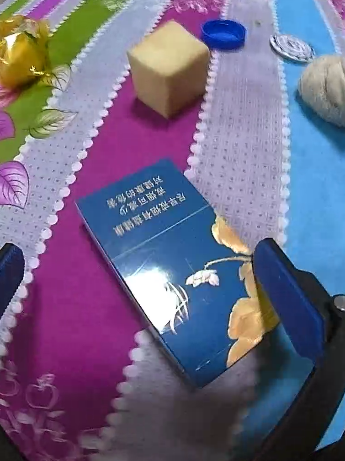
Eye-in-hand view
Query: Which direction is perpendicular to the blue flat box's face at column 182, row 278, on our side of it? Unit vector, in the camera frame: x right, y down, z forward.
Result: (0.06, -0.42, -0.91)
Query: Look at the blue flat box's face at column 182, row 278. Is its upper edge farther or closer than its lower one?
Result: farther
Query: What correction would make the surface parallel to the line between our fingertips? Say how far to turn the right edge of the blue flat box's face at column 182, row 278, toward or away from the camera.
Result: turn it 3° away from the camera
